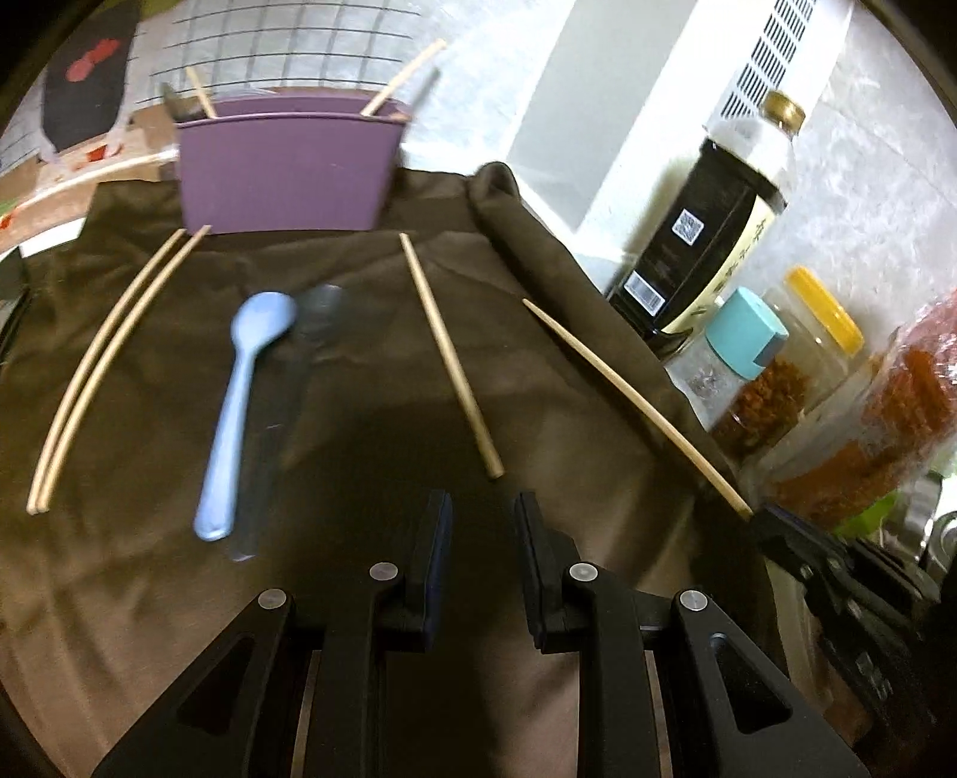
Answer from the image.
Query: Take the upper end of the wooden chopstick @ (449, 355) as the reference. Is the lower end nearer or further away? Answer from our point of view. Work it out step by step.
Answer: Ends: lower (499, 477); upper (401, 233)
Axis, upper to lower (right, down, forward): x=0.34, y=0.80, z=-0.49
Result: nearer
